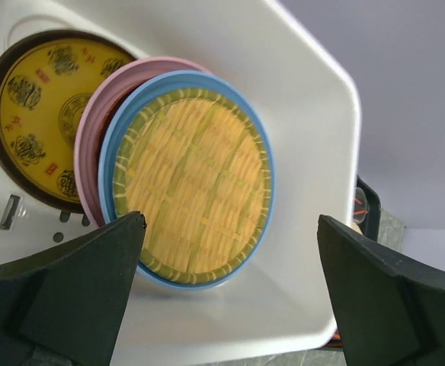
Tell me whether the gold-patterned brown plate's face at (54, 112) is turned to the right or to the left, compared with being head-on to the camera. Right.
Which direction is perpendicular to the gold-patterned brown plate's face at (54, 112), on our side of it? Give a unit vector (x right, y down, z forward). [0.62, 0.01, -0.78]
